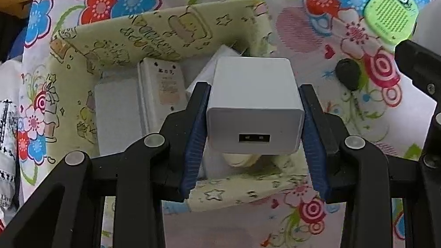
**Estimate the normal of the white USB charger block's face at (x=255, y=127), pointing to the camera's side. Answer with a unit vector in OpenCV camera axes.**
[-0.09, 0.61, -0.79]

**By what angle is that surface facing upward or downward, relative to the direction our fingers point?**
0°

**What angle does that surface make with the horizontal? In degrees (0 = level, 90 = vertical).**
45°

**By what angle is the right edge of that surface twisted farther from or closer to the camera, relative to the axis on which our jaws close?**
0°

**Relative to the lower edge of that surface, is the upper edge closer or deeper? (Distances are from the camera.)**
closer

